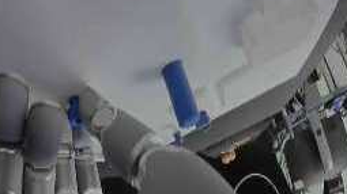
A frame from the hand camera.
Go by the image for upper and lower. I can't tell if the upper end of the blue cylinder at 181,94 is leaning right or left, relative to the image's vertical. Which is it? left
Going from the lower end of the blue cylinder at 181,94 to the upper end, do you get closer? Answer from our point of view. no
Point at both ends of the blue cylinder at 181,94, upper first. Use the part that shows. 170,62 and 191,127
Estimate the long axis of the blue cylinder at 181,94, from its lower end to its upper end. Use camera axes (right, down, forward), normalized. x=-0.33, y=-0.85, z=0.40
